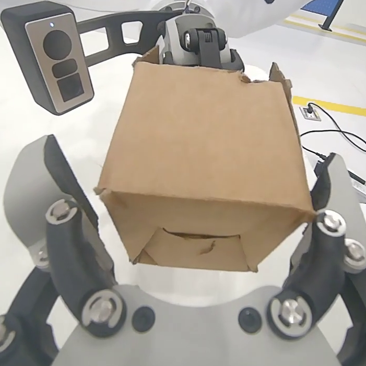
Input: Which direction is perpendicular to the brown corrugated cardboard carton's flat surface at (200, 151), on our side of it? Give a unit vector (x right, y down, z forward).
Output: x=0.01, y=-0.45, z=-0.89
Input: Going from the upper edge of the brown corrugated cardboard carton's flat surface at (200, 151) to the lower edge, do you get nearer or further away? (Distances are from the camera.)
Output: nearer
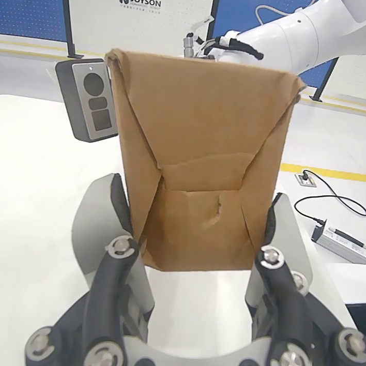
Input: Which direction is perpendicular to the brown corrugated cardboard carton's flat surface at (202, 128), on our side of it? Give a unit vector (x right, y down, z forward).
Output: x=0.01, y=0.44, z=-0.90
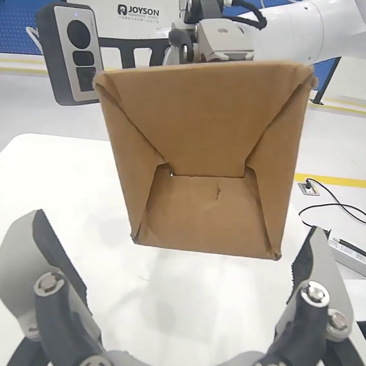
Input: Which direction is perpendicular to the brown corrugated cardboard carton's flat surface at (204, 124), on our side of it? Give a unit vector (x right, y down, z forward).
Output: x=-0.20, y=0.70, z=-0.69
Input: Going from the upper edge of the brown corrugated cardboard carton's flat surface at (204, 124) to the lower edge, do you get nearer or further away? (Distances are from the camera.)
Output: further away
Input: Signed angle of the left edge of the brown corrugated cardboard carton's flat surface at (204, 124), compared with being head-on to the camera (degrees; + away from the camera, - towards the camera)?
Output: 9
